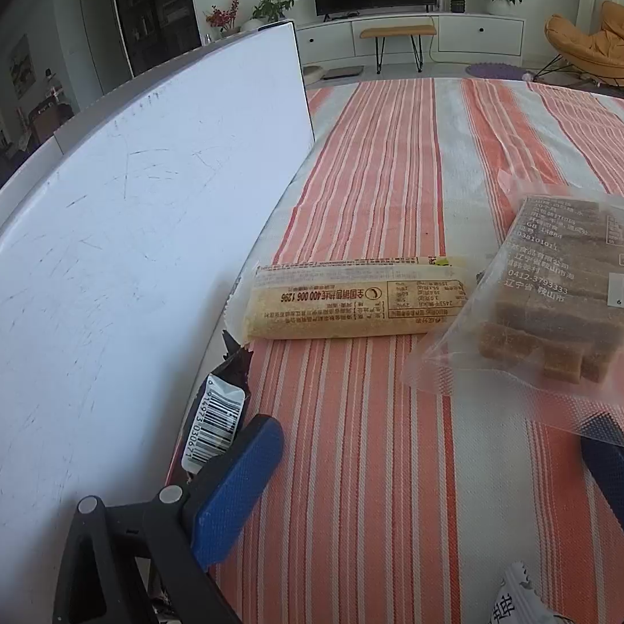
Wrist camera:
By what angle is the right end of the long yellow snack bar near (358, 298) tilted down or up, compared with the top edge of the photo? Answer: up by 4 degrees
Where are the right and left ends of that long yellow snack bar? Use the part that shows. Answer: (477, 289) and (240, 308)
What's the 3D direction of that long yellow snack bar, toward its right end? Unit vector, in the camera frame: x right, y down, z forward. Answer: x=0.98, y=-0.08, z=-0.19
